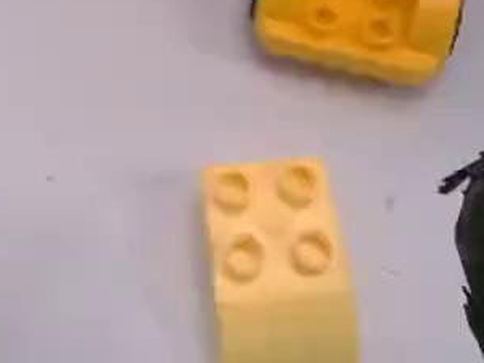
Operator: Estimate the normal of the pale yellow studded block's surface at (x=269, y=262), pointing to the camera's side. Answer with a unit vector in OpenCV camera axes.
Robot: (0.07, -0.34, -0.94)
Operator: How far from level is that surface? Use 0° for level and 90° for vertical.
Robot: 1°.
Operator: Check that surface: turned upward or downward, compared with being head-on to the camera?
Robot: Up.
